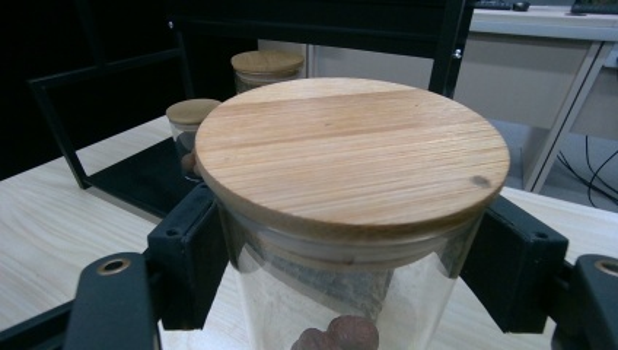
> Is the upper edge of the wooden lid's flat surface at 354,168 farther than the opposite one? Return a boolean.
True
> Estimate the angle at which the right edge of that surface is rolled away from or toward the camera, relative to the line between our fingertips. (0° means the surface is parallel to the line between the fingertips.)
0 degrees.
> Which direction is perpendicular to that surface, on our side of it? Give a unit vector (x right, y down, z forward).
x=0.01, y=-0.79, z=-0.62
